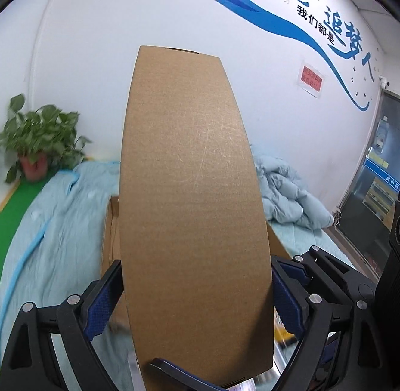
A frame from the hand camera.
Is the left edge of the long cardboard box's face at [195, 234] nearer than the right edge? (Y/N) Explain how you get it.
Normal (right, down, forward): [0.29, -0.30, -0.91]
Result: Y
